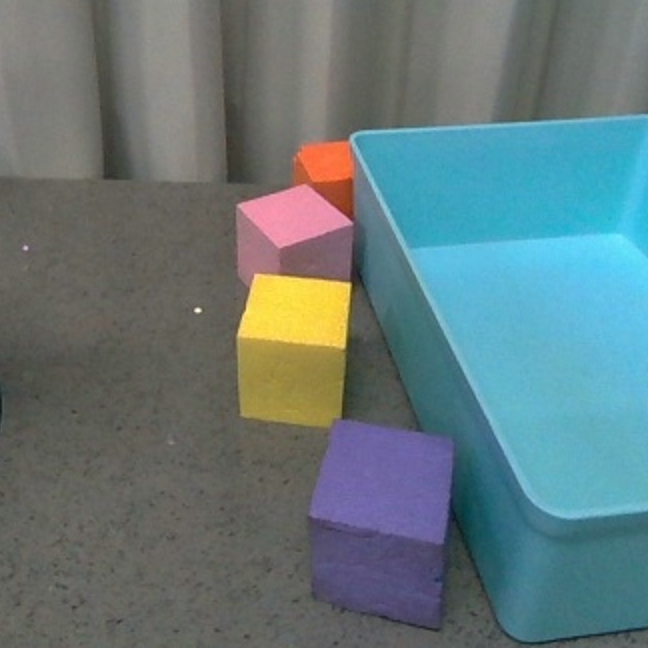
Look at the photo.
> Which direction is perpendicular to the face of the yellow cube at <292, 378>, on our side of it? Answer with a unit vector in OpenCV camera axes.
x=-0.10, y=0.66, z=-0.74
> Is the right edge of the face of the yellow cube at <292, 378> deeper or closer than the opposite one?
closer
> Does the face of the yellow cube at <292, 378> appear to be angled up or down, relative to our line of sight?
down
